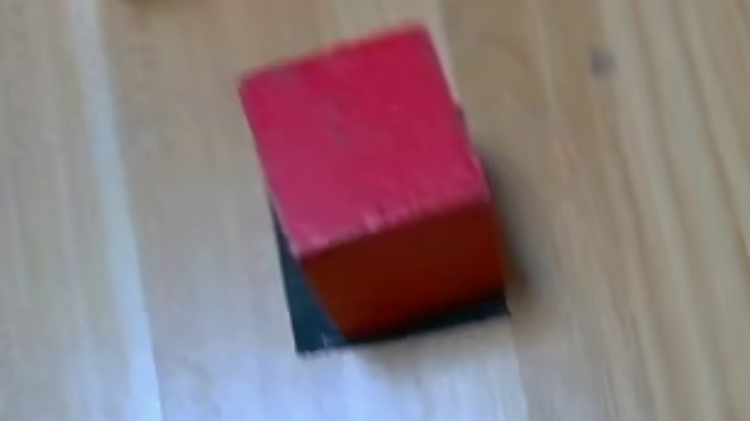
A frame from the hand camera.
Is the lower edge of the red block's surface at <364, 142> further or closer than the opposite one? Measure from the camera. Closer.
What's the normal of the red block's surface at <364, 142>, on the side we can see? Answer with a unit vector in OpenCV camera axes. x=-0.20, y=-0.49, z=-0.85
